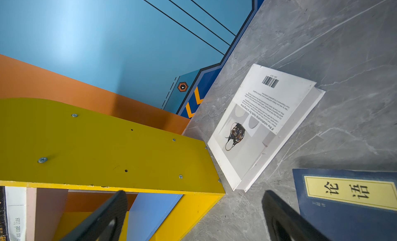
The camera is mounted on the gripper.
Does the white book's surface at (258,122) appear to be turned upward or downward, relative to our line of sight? Upward
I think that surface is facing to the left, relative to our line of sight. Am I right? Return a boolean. True
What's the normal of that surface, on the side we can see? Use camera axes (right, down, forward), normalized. x=-0.83, y=-0.27, z=-0.49
